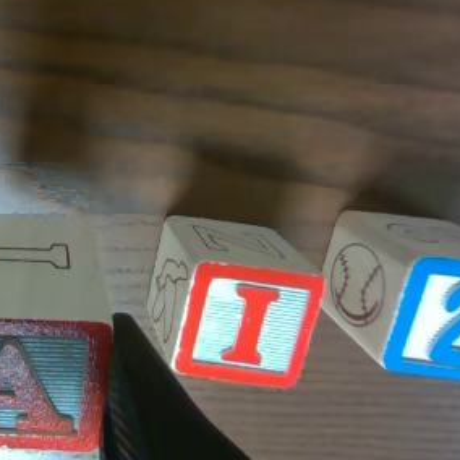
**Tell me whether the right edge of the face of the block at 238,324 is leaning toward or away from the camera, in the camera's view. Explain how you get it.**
Normal (right, down, forward): [0.31, 0.34, -0.89]
Result: Away

